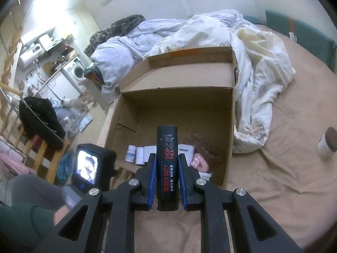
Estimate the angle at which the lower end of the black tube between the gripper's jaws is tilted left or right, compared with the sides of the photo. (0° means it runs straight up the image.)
0°
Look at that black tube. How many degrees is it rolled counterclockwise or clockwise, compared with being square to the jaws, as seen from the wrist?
Counterclockwise by 1°
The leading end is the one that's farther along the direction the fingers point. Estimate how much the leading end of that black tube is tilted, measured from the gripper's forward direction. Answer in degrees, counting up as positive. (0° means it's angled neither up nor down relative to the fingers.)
57
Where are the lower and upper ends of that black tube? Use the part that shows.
<167, 211> and <167, 125>
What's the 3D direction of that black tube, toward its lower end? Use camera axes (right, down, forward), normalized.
x=0.01, y=0.96, z=-0.29
